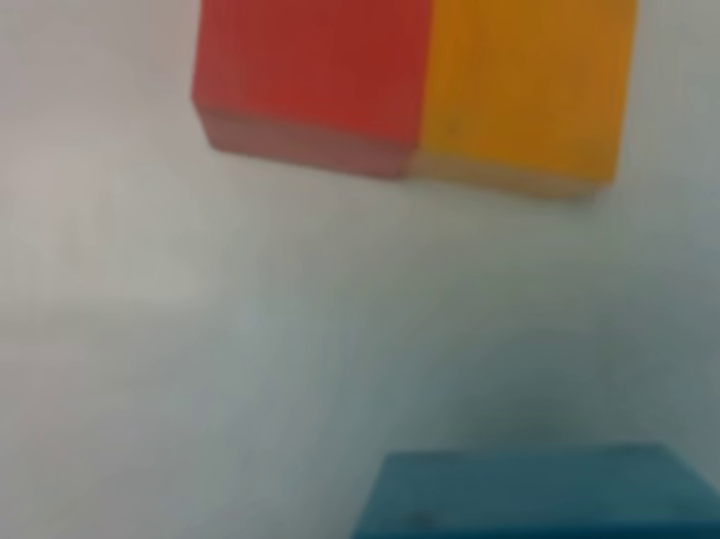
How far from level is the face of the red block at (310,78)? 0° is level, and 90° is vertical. 3 deg
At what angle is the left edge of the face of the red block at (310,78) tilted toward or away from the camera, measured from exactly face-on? 3 deg toward the camera
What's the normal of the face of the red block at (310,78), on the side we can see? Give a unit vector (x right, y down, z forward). x=0.10, y=-0.01, z=-0.99
